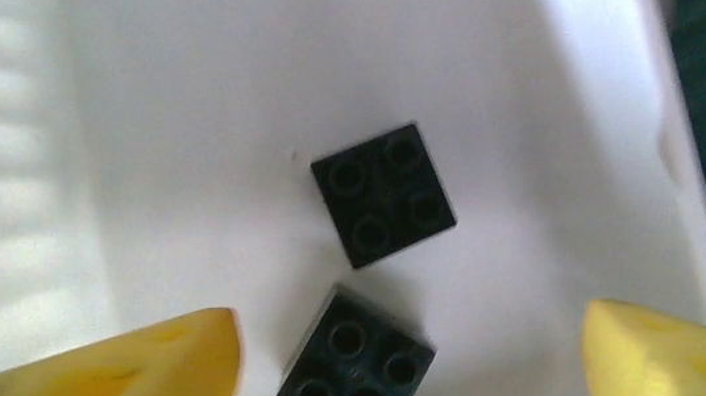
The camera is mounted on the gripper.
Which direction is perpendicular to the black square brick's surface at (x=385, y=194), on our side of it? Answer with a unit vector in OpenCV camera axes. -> (-0.02, 0.09, -1.00)
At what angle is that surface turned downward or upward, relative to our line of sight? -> 5° downward
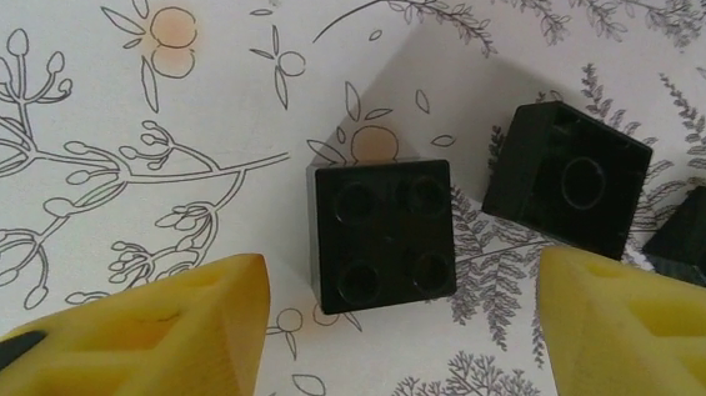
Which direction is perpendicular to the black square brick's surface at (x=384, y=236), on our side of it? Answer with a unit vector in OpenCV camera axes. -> (0.16, 0.12, -0.98)
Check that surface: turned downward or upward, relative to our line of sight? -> downward
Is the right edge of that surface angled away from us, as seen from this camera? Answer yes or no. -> yes
